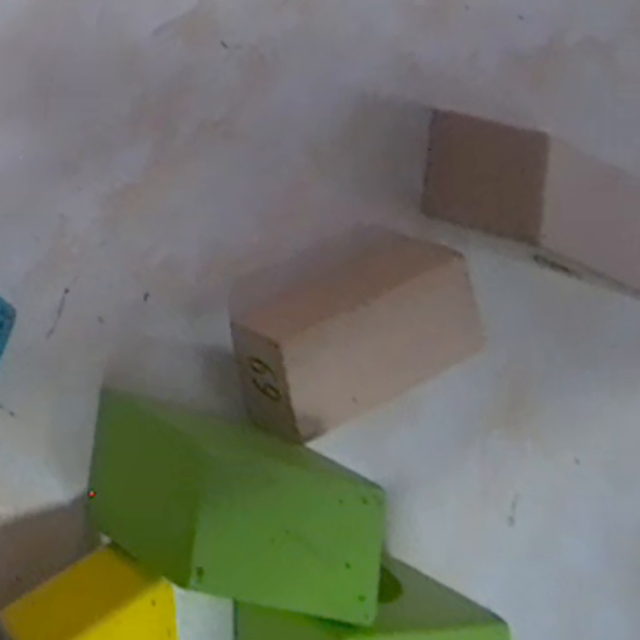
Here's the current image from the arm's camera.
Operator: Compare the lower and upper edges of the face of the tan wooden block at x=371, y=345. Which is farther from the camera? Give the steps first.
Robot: Normal (right, down, forward): (0.78, 0.20, -0.59)
Result: the lower edge
